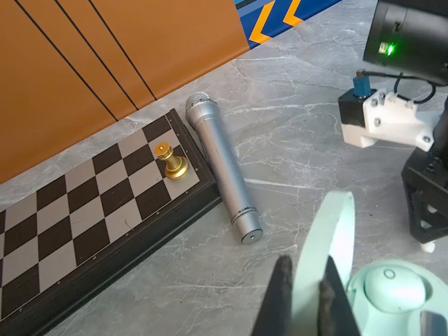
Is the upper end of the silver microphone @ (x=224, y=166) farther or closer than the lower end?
Farther
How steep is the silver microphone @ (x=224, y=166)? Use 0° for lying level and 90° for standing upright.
4 degrees
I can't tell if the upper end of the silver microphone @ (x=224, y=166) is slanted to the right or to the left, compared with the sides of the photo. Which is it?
Left
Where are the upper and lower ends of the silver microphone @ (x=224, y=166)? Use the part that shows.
(x=195, y=92) and (x=254, y=242)
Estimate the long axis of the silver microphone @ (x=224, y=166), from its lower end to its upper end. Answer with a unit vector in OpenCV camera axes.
(-0.32, -0.73, 0.60)
